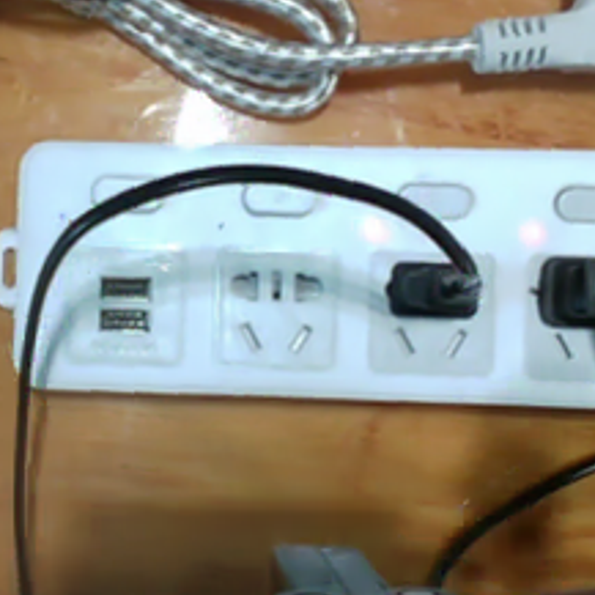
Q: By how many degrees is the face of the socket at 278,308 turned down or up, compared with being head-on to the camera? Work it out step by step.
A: Normal (right, down, forward): x=0.10, y=0.04, z=-0.99
Result: Down by 3°.
